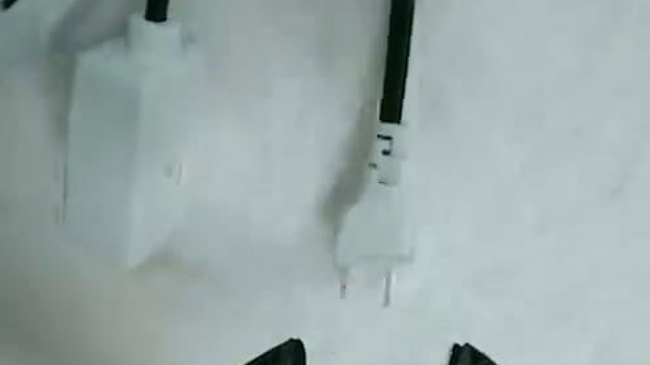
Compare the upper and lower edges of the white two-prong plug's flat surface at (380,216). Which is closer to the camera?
The upper edge
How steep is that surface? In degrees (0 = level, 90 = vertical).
2°
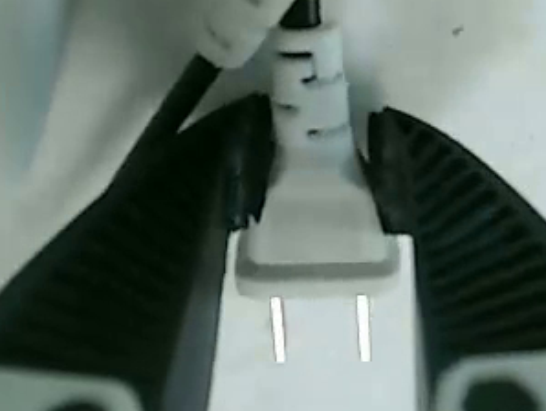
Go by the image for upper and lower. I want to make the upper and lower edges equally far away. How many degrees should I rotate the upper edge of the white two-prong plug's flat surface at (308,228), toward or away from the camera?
Turn it away from the camera by 5°
